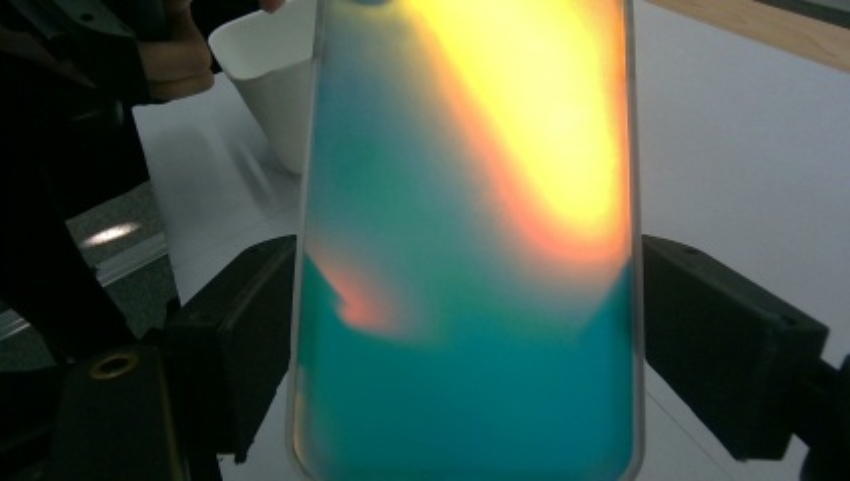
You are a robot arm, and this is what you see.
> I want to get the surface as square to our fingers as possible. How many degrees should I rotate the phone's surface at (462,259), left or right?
0 deg
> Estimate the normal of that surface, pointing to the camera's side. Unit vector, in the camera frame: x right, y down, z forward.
x=0.00, y=-0.11, z=-0.99
